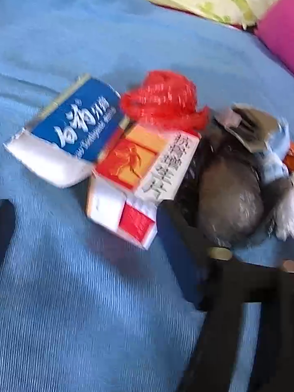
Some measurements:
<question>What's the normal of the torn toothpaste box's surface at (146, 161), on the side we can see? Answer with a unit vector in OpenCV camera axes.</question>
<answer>x=0.22, y=-0.59, z=-0.78</answer>
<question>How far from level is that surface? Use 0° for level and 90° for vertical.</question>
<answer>7°</answer>
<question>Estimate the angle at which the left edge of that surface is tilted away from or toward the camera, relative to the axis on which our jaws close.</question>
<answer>1° toward</answer>
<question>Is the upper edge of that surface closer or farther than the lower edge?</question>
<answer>Farther</answer>
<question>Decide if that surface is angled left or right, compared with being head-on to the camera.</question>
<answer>Right</answer>
